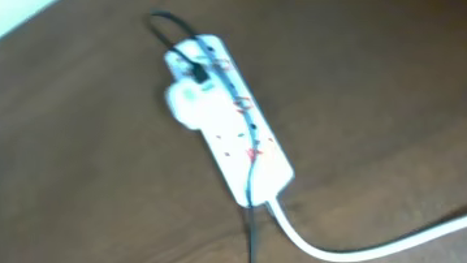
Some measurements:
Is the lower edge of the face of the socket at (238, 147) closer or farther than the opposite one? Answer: Closer.
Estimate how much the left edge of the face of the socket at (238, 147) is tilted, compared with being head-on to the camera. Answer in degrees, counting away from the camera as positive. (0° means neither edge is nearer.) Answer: 10
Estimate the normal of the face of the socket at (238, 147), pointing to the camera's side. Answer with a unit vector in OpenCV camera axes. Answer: (-0.17, -0.30, -0.94)
